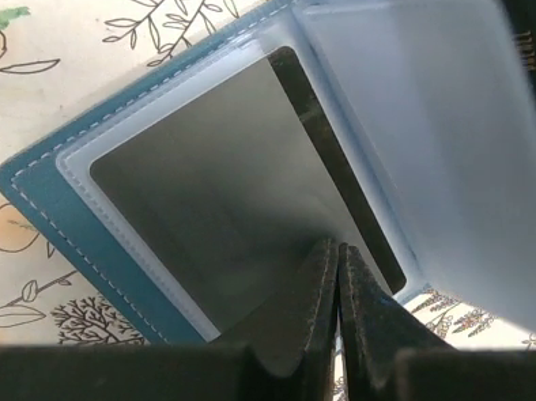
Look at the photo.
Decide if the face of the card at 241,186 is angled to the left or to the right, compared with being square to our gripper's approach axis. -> right
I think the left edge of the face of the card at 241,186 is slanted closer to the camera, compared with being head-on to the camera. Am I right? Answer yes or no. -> yes
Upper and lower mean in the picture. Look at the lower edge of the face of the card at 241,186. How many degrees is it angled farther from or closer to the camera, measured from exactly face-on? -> 19° farther
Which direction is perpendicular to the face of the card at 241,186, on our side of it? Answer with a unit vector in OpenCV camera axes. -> (0.21, 0.34, -0.92)
